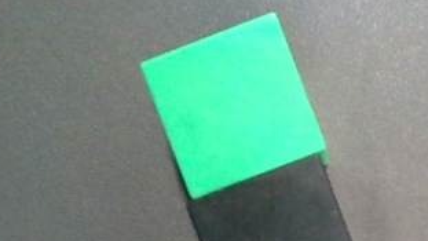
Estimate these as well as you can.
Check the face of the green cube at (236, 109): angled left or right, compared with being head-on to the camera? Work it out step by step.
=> Normal (right, down, forward): x=-0.18, y=-0.21, z=-0.96
Result: left
